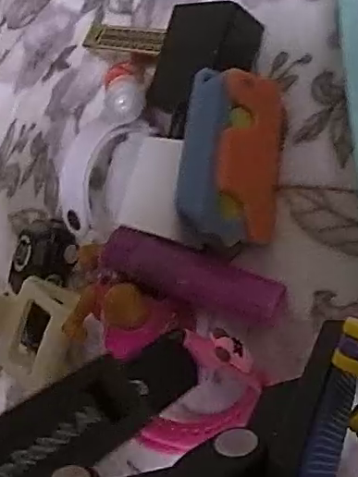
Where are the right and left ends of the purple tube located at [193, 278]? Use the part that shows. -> [283, 310] and [104, 242]
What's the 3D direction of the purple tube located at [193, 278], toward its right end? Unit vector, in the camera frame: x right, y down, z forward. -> [0.87, 0.31, -0.38]
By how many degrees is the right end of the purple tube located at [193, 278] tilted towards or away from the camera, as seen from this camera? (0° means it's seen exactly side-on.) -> 20° towards
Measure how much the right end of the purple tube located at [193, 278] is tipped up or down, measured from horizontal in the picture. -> 21° down
